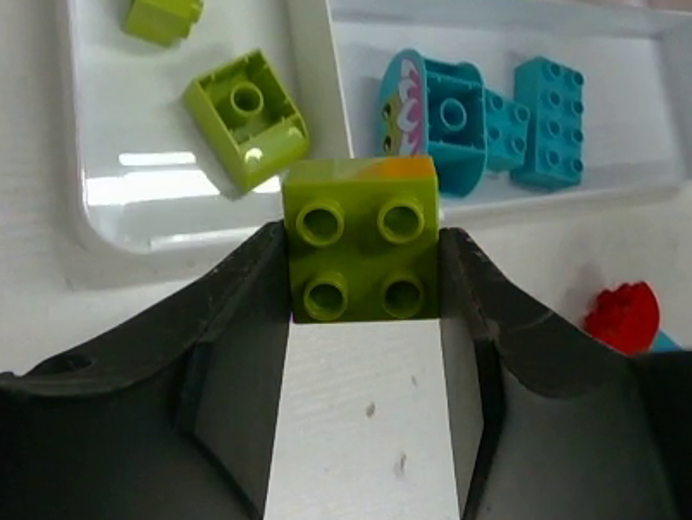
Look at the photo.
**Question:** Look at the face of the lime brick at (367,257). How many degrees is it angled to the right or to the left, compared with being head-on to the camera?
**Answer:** Left by 3 degrees.

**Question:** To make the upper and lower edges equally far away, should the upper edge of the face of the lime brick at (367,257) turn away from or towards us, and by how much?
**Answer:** Turn it away from us by 17 degrees.

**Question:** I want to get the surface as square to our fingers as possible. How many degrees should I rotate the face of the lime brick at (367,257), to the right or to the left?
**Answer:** 0 degrees.

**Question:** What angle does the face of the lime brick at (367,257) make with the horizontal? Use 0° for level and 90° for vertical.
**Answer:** 37 degrees.

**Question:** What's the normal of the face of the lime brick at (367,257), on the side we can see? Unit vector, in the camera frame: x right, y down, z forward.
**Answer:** x=-0.08, y=0.29, z=-0.95

